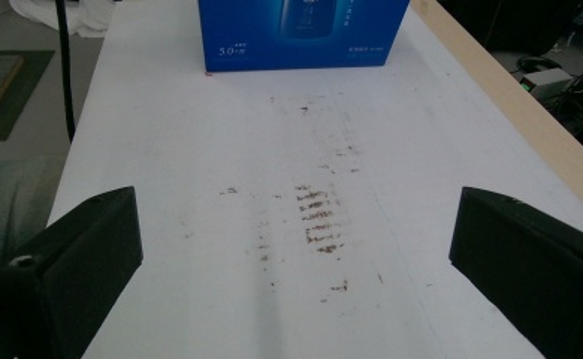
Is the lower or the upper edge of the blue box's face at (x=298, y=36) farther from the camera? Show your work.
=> Normal (right, down, forward): (0.17, 0.79, -0.59)
Result: lower
